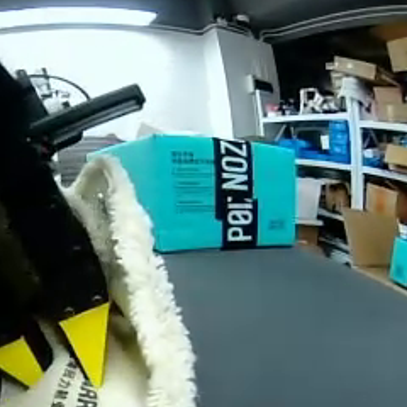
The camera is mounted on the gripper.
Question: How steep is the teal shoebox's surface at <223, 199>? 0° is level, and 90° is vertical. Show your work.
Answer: Normal (right, down, forward): [0.50, 0.10, -0.86]
Up: [0.00, -1.00, -0.08]
Result: 89°

